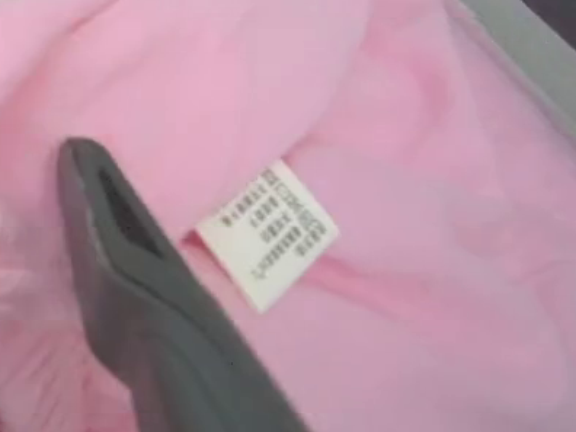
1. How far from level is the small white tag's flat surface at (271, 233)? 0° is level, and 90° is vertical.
7°
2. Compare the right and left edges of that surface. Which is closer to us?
left
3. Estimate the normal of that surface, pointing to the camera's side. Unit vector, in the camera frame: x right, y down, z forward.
x=0.73, y=-0.25, z=-0.64
